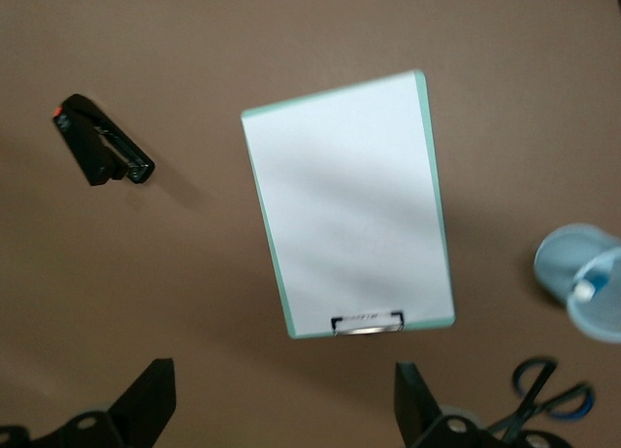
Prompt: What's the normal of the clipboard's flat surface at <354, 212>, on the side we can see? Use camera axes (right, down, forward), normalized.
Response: [-0.20, 0.20, -0.96]

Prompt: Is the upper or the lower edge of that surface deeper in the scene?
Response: The lower edge

